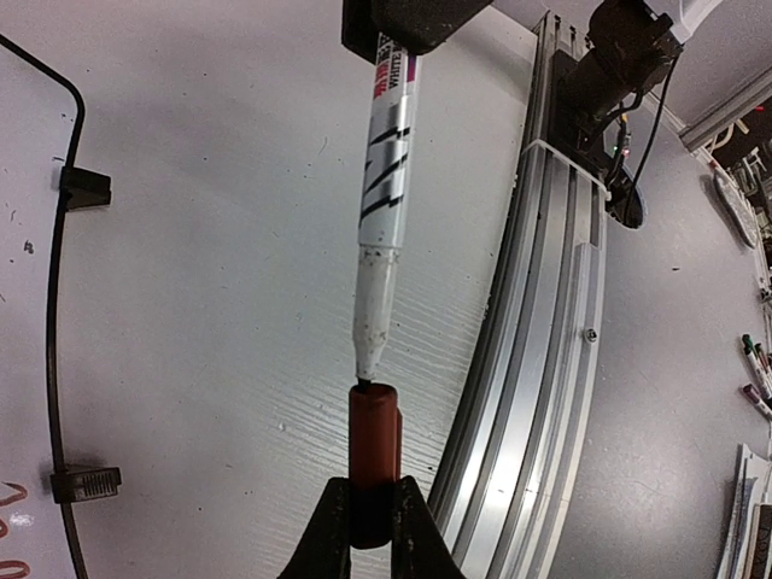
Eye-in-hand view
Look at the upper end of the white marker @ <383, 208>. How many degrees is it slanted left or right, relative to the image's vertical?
right by 6 degrees
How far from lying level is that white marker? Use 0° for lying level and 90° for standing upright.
30 degrees
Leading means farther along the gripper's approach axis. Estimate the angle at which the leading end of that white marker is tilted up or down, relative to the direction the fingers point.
up by 72 degrees
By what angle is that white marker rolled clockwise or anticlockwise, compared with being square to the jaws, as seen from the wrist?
clockwise by 7 degrees
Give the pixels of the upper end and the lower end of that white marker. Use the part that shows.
<402, 36> and <364, 379>
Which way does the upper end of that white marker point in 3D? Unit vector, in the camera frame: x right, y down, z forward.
(0.11, -0.98, -0.14)
